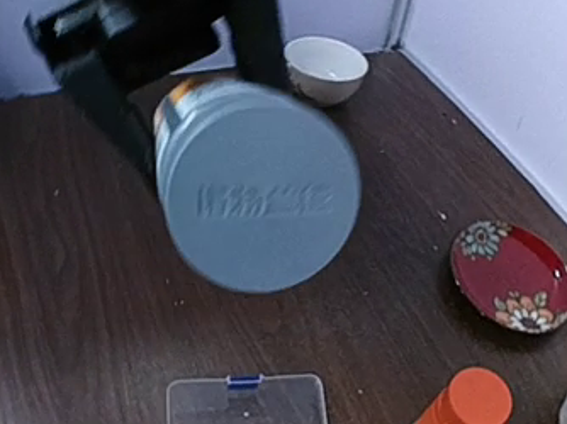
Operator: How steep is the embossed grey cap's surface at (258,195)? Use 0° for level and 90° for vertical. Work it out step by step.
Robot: Normal (right, down, forward): [0.26, 0.37, -0.89]
Up: [0.16, -0.70, -0.70]
Result: 66°
